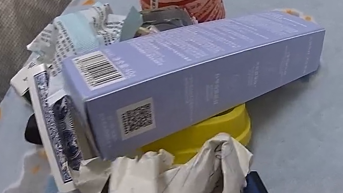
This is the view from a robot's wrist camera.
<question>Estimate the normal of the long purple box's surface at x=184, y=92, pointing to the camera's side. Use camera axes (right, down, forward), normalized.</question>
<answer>x=0.51, y=0.39, z=-0.76</answer>
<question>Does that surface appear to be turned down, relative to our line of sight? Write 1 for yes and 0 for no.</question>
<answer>1</answer>
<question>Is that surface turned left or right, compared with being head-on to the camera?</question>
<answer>right</answer>
